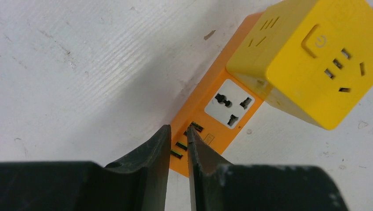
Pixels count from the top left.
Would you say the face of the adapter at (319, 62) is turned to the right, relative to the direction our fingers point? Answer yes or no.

Yes

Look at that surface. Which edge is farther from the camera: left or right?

The right edge

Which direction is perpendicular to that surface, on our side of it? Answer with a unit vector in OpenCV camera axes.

[0.13, 0.27, -0.95]

